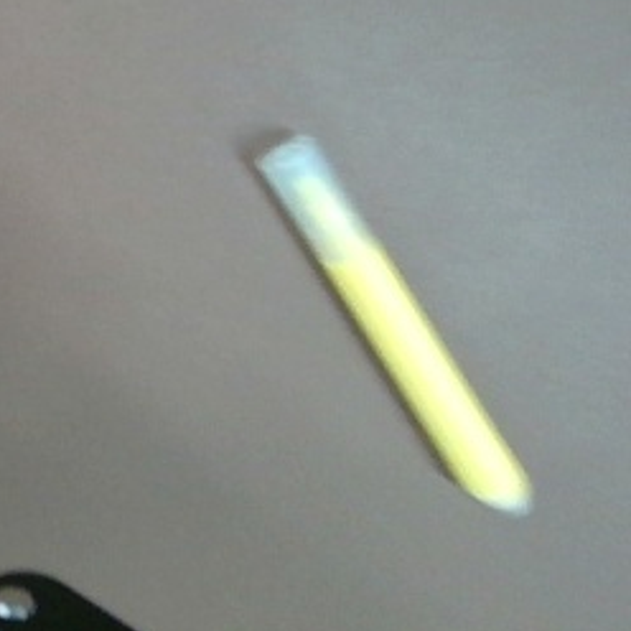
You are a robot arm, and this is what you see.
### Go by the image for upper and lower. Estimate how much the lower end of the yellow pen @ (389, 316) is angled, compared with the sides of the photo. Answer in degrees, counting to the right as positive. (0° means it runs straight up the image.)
32

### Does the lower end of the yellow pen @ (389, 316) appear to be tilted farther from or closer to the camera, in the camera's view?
Farther from the camera.

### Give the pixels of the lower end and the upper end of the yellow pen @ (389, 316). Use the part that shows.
(513, 516) and (282, 143)

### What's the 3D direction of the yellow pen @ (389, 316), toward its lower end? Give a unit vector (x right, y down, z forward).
(0.42, 0.75, 0.51)

